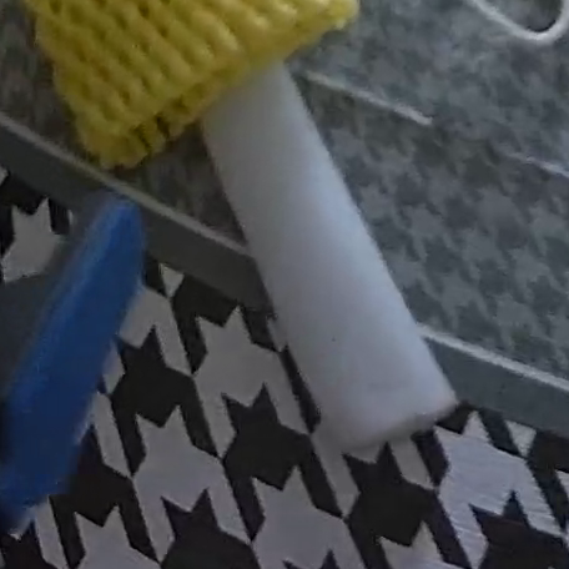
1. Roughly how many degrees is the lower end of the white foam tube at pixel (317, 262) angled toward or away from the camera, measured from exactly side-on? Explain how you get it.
Ends: lower (402, 439); upper (239, 81)
Axis, upper to lower (right, down, forward): (0.35, 0.86, -0.36)
Result: toward the camera by 23°
